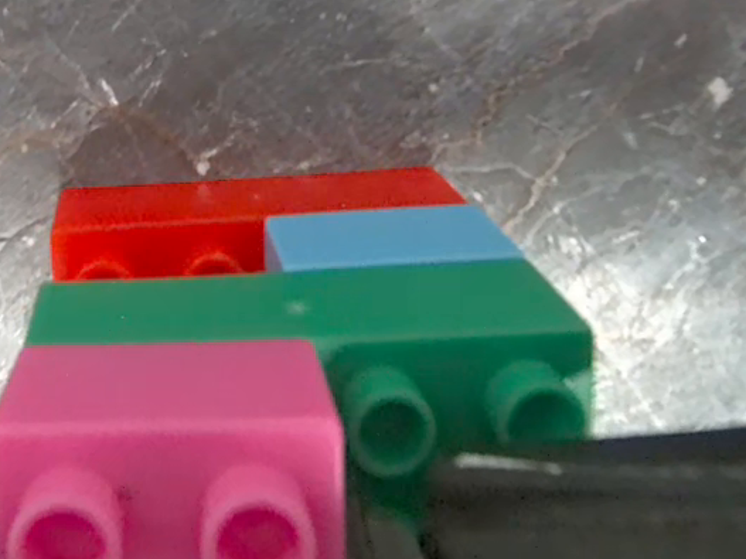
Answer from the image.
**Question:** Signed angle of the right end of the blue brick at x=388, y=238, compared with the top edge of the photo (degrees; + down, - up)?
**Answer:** -3

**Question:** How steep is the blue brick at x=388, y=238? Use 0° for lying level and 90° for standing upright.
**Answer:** 3 degrees.

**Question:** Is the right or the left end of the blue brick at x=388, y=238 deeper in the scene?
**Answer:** The right end.

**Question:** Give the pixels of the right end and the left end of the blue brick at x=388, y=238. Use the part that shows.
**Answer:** x=518, y=230 and x=265, y=245

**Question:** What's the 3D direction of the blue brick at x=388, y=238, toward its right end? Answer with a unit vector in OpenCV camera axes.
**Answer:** (0.95, -0.08, 0.29)

